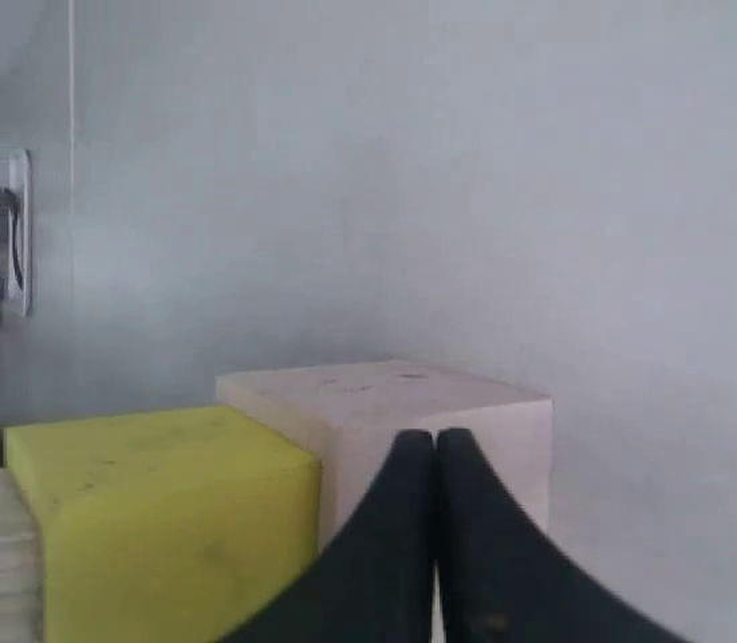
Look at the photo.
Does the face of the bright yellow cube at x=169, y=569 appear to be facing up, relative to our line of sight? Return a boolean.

False

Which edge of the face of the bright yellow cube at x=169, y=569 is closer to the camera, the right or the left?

Left.

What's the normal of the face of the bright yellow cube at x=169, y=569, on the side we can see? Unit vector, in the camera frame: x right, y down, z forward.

[0.52, 0.21, -0.83]

